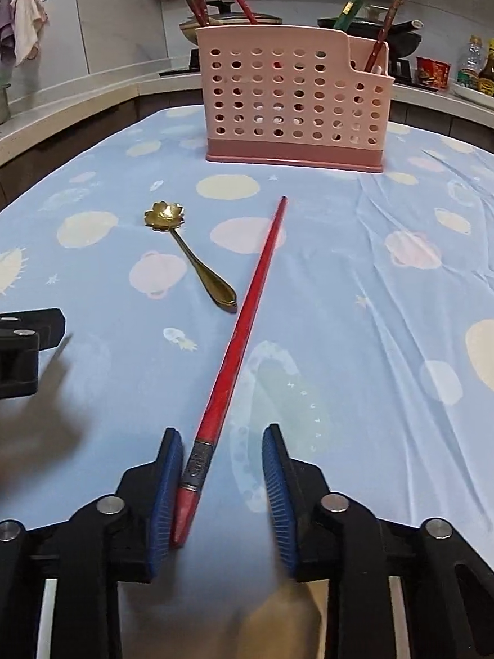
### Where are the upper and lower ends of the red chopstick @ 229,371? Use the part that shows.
285,196 and 171,545

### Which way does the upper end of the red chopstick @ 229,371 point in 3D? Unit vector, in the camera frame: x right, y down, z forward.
x=0.22, y=-0.71, z=0.67

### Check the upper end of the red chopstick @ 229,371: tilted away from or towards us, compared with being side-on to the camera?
away from us

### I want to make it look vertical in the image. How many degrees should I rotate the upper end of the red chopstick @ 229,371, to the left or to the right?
turn it to the left by 18 degrees

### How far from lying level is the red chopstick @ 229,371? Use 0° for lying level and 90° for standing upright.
0 degrees

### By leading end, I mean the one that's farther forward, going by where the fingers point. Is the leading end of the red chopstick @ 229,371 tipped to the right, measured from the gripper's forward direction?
yes

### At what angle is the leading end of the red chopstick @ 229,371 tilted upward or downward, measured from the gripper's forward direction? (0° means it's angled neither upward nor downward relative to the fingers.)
upward by 37 degrees

